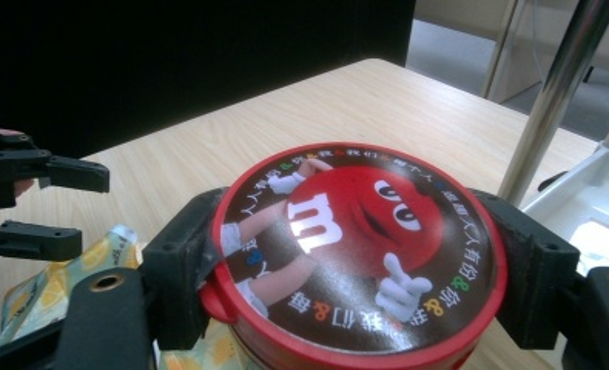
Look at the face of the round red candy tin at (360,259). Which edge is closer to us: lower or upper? The lower edge.
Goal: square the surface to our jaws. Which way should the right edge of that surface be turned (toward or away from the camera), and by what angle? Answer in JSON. {"turn": "toward", "degrees": 2}
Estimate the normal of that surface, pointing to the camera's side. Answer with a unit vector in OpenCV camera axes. (0.02, -0.73, -0.68)
